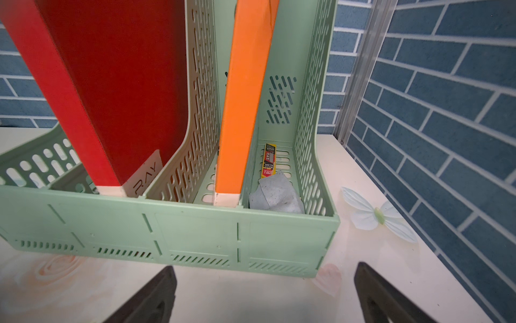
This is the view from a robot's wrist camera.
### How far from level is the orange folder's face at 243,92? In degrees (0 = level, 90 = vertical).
87°.

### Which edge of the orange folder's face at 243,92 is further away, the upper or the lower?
The lower edge.

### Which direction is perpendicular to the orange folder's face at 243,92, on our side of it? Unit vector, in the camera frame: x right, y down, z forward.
x=-0.02, y=0.53, z=-0.85

